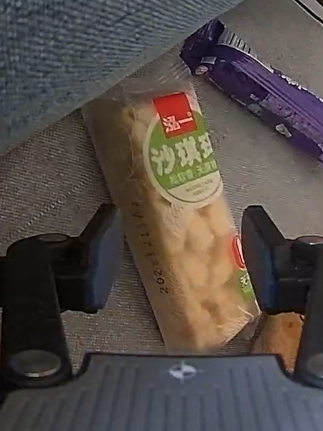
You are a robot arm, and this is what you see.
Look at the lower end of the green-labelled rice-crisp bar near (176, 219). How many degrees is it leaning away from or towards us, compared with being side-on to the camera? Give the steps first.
Ends: lower (213, 350); upper (141, 87)
Axis, upper to lower (right, down, forward): x=0.26, y=0.95, z=0.17
Result: away by 11 deg
